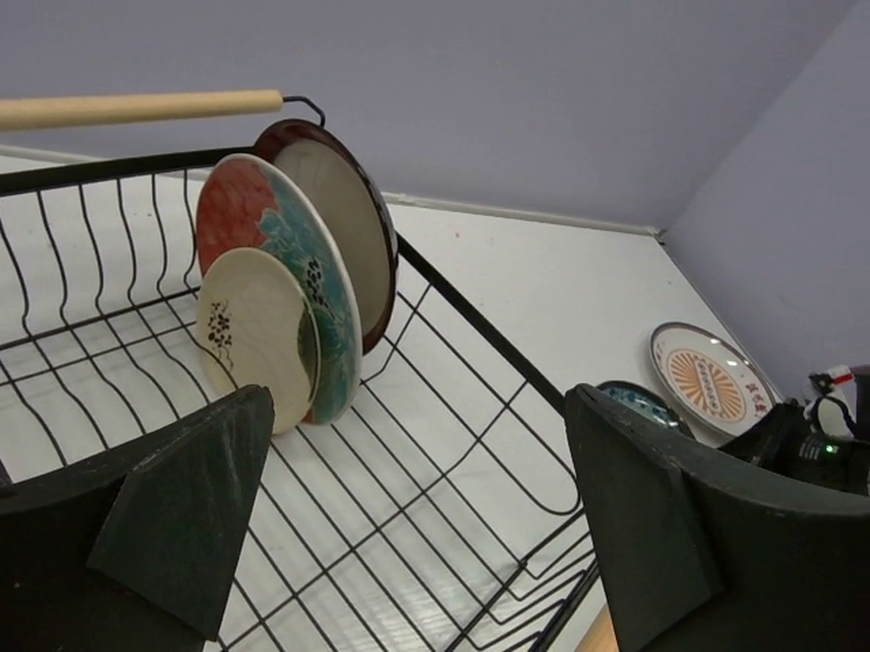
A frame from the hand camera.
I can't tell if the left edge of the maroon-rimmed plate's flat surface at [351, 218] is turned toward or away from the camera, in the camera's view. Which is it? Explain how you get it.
Normal (right, down, forward): [-0.63, 0.27, -0.73]
Result: Away.

